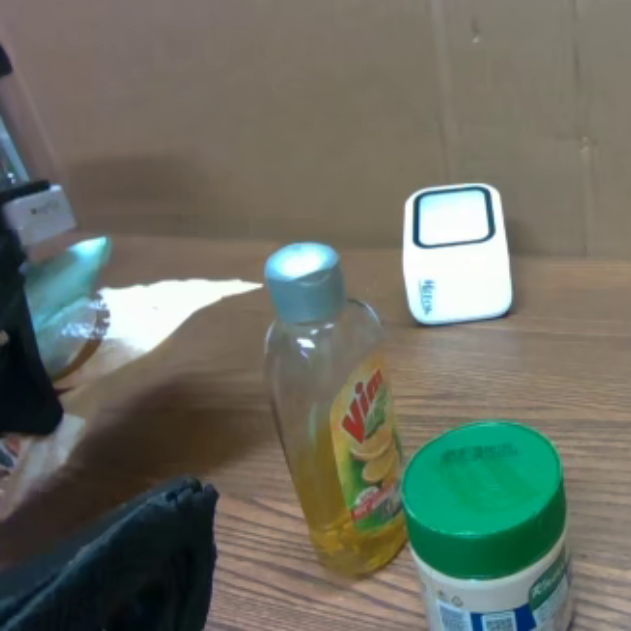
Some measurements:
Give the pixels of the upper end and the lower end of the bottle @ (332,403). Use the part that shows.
(304,242) and (362,574)
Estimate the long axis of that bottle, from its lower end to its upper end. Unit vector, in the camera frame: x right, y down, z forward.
x=-0.16, y=-0.94, z=-0.30
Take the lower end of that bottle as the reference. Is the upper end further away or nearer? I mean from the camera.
nearer
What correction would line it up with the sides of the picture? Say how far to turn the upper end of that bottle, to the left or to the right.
turn it 10 deg to the right
